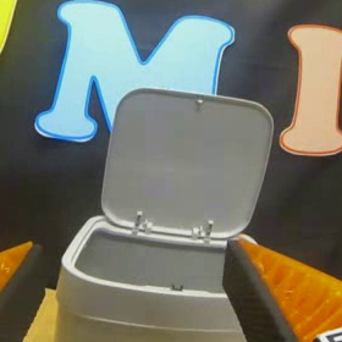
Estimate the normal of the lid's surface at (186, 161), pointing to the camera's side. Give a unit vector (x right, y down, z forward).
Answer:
[0.08, 0.30, -0.95]
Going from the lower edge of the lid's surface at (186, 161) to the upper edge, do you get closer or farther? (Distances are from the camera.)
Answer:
Closer.
